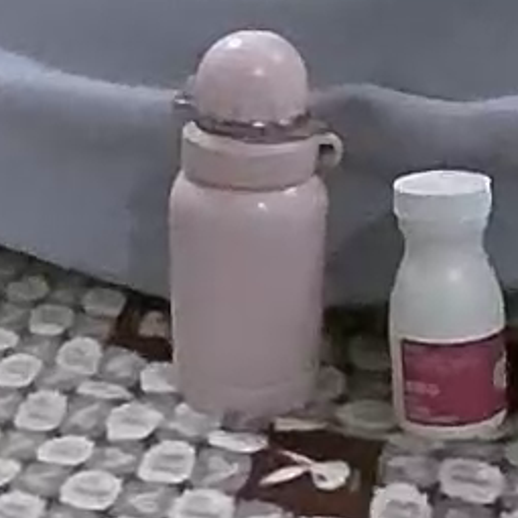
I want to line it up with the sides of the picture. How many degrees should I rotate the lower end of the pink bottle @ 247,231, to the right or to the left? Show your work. Ends: lower 237,432; upper 261,30
Result: turn it 3° right
